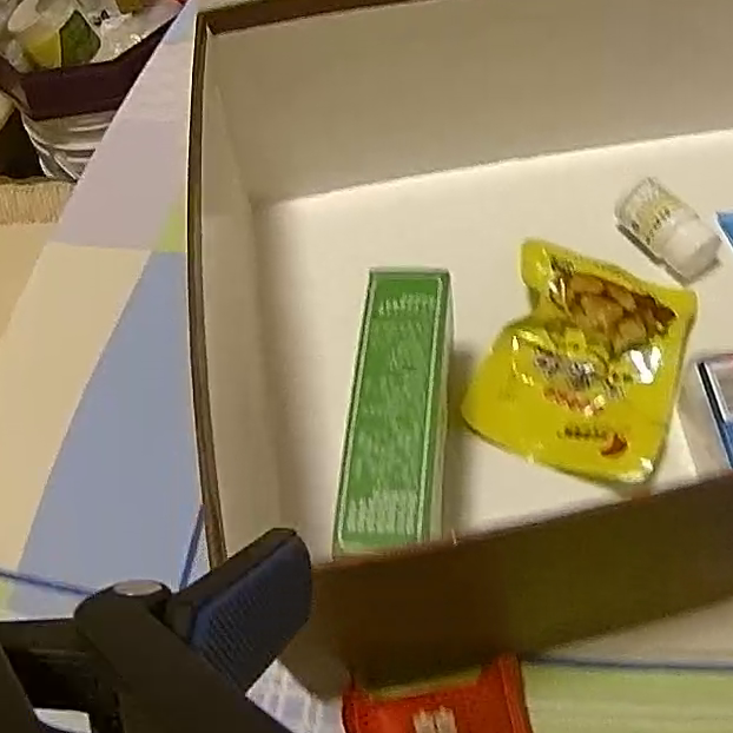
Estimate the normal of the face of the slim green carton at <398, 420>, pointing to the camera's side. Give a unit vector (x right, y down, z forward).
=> [-0.13, -0.56, -0.82]
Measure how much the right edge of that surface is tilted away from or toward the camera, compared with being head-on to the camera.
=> Toward by 7 degrees
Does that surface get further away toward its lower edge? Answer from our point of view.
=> No
